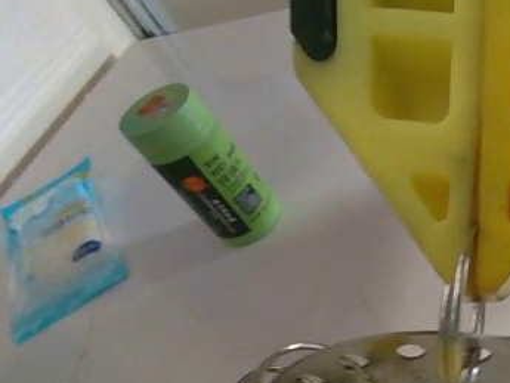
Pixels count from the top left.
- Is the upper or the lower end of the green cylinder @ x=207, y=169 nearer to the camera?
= upper
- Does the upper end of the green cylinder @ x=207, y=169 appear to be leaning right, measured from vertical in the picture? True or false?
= false
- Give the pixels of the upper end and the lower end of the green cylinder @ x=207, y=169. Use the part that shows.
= x=147, y=95 and x=262, y=236
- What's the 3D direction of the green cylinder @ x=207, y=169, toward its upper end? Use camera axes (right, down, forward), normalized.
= x=-0.50, y=-0.70, z=-0.52
